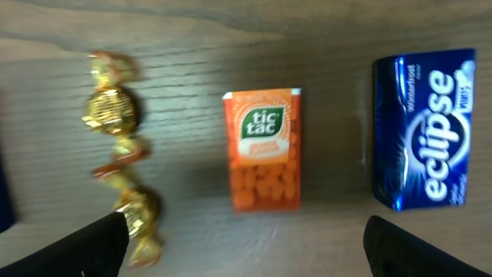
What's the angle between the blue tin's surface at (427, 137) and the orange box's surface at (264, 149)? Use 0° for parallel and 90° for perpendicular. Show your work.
Normal (right, down, forward): x=-0.05, y=0.13, z=-0.99
Other normal: x=0.05, y=0.19, z=-0.98
Result: 6°.

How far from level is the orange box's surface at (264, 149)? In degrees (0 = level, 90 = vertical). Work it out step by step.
Normal (right, down, forward): x=0.05, y=0.19, z=-0.98
Up: x=0.07, y=0.15, z=-0.99
Result: 2°.

